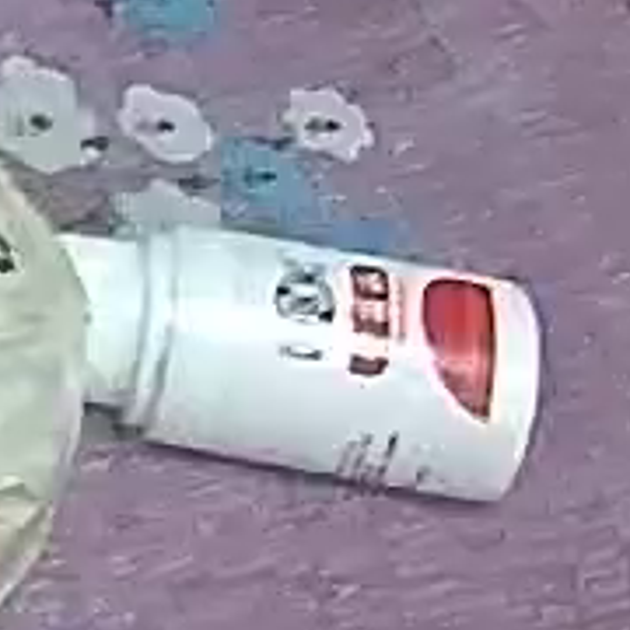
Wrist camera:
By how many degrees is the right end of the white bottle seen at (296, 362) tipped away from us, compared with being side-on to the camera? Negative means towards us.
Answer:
6
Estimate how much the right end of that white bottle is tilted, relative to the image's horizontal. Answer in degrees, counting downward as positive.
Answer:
12
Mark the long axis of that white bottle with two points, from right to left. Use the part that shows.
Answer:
(537, 415) and (51, 313)
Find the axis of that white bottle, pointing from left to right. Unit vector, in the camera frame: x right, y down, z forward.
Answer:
(0.98, 0.17, 0.11)
